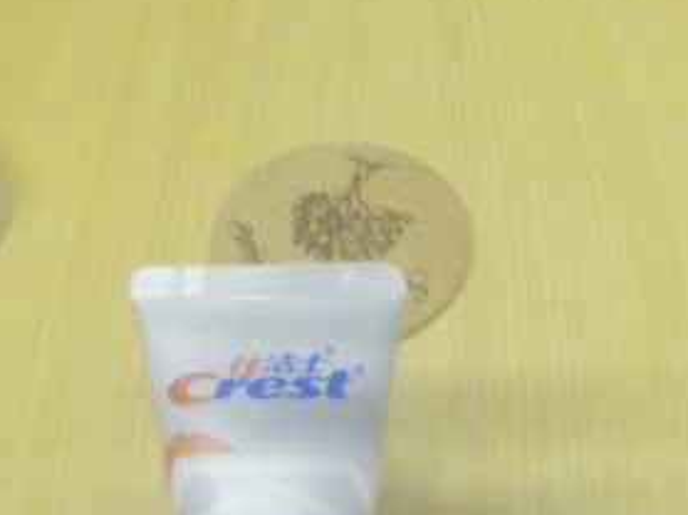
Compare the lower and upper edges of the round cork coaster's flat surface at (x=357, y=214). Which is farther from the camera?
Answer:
upper
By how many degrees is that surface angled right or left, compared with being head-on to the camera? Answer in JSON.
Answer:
{"direction": "left", "degrees": 4}
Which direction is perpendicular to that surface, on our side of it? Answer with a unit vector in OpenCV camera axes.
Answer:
[-0.06, -0.62, -0.78]
